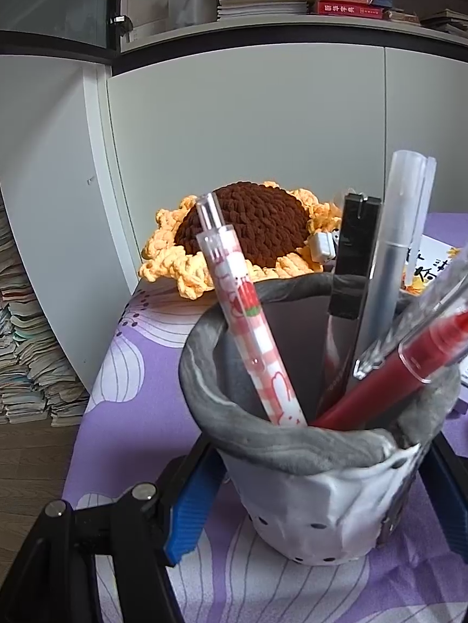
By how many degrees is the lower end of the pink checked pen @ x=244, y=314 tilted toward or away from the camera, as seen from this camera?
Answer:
2 degrees away from the camera
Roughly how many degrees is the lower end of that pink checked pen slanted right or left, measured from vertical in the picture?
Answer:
20 degrees right
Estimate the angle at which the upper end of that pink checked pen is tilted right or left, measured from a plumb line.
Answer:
10 degrees left
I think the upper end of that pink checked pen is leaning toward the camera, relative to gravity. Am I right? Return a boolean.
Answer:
False
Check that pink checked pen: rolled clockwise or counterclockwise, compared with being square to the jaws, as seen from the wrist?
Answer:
Counterclockwise
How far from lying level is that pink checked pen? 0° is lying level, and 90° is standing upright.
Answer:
58 degrees
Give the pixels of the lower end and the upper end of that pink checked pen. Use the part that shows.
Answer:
x=291, y=431 and x=204, y=194
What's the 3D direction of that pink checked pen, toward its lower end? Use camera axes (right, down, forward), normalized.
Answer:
[0.35, 0.94, 0.01]
